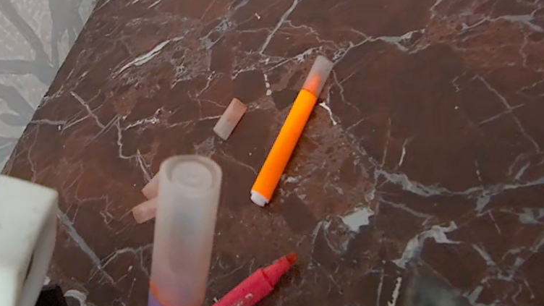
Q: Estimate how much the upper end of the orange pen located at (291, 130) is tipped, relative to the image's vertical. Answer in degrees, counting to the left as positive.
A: -26
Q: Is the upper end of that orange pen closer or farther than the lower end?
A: Farther
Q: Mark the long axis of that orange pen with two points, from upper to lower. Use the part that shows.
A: (326, 58) and (256, 204)
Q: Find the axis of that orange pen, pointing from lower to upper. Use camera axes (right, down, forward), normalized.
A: [0.46, -0.84, 0.29]
